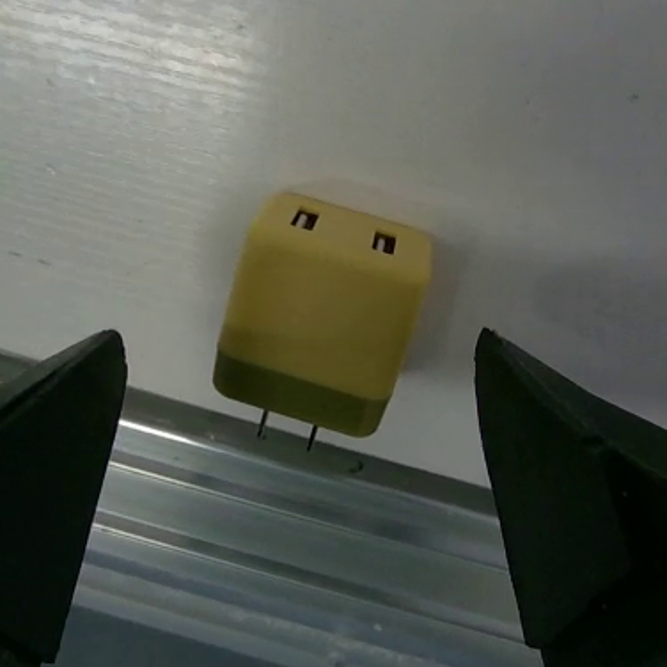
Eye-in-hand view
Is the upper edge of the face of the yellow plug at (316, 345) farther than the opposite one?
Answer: No.
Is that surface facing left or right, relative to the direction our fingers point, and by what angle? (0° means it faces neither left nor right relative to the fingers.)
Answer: Left by 7°.
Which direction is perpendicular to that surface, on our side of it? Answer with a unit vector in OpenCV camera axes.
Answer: (-0.11, 0.45, -0.89)
